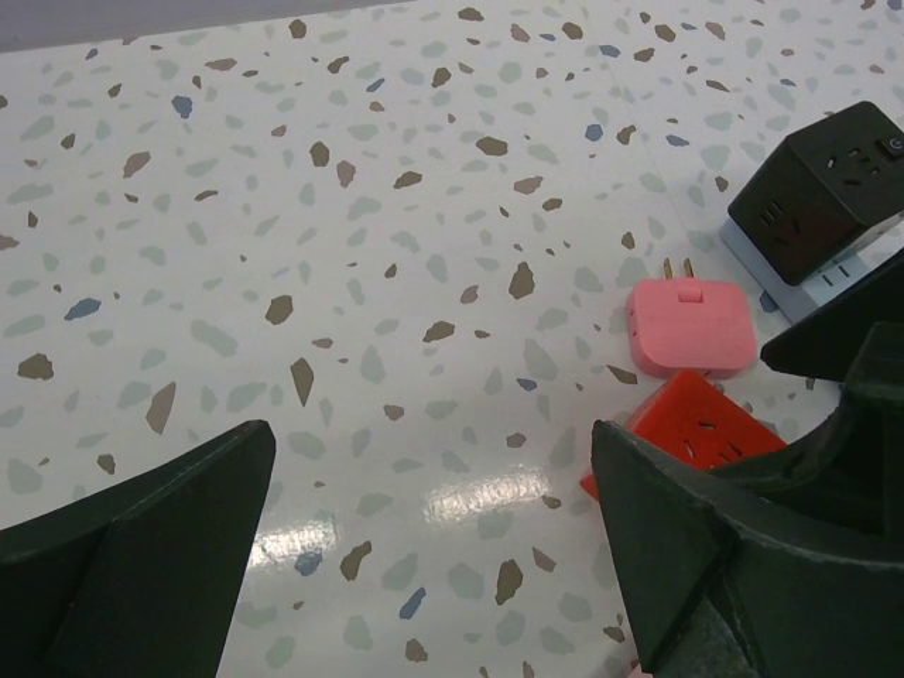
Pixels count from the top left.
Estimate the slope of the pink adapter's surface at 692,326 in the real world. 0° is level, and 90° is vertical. 1°
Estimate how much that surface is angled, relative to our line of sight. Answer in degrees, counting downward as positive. -27
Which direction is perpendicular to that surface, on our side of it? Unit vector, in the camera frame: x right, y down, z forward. x=0.03, y=-0.40, z=-0.91
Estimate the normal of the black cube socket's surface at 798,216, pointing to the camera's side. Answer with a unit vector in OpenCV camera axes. x=-0.87, y=0.44, z=-0.21
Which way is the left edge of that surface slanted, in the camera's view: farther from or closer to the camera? Farther
